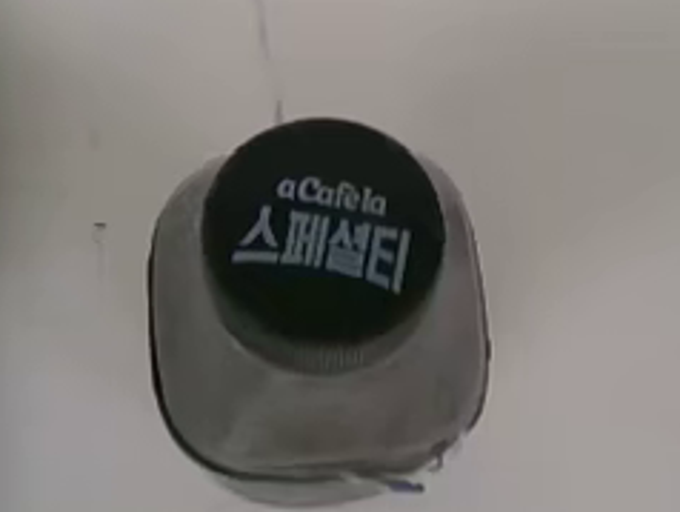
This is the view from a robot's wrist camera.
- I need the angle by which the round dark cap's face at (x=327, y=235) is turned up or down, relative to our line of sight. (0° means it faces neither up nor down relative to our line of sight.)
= 17 deg up
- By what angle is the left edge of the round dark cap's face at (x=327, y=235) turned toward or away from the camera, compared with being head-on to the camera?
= 1 deg toward the camera
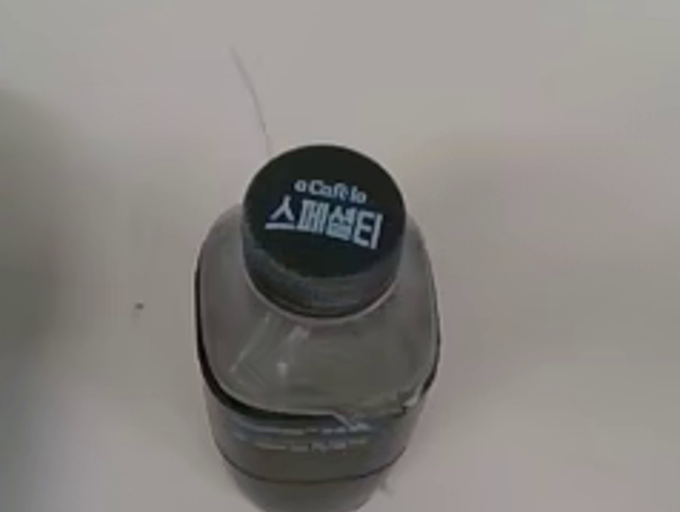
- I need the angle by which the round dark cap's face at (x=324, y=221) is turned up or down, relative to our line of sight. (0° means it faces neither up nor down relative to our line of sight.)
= 32 deg up
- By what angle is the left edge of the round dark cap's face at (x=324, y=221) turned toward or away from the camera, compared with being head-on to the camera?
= 3 deg toward the camera
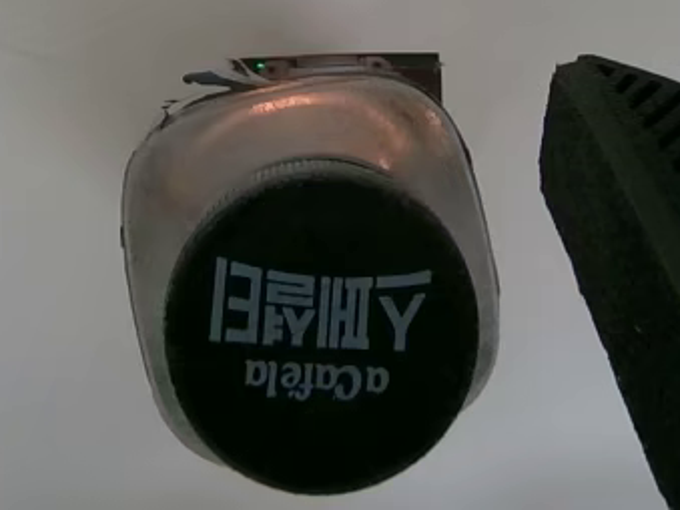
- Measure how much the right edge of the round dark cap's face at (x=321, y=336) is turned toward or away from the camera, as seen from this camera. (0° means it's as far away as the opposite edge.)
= 1 deg away from the camera
